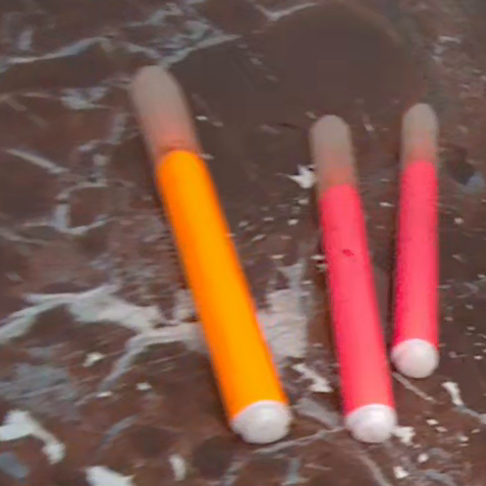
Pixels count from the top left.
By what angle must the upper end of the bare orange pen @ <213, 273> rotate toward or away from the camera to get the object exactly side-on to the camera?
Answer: turn it toward the camera by 44°
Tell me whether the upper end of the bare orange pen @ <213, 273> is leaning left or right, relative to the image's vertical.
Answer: left
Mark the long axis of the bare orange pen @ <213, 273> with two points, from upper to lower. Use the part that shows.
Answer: <145, 66> and <268, 442>
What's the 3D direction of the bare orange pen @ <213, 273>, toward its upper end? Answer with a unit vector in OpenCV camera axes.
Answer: (-0.19, -0.70, 0.69)
